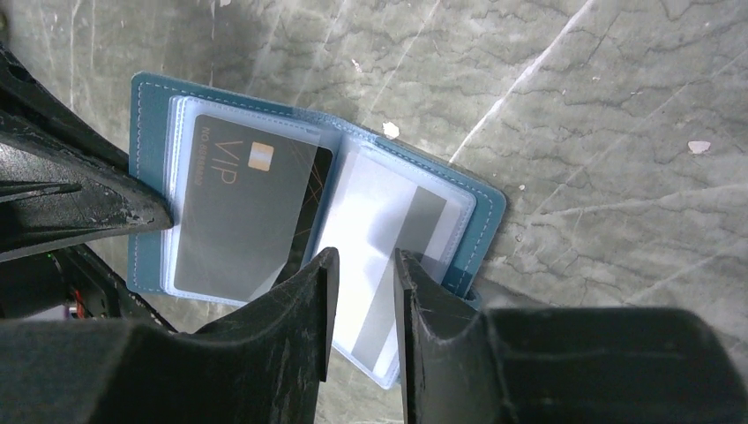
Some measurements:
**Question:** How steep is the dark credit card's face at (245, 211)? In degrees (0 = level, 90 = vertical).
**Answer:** 39°

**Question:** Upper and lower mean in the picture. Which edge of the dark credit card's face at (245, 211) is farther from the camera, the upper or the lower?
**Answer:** Lower

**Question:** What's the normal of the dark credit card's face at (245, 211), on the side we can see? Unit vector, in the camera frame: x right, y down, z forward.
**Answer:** (0.08, 0.42, -0.90)

